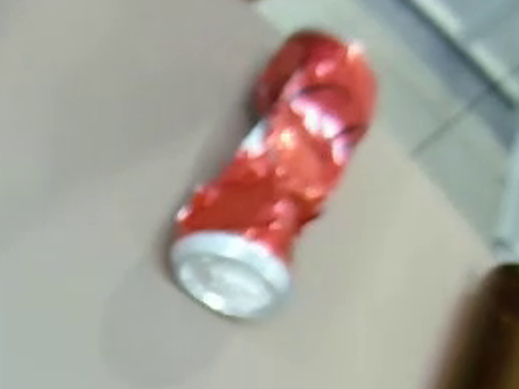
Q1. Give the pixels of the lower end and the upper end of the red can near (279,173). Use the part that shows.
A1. (202,304) and (349,39)

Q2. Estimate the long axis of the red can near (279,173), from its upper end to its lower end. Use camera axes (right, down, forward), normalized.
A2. (-0.46, 0.75, -0.47)

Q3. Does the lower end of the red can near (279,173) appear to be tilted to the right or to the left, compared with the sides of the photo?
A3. left

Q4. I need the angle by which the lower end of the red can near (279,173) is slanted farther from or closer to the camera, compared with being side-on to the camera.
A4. closer by 32 deg

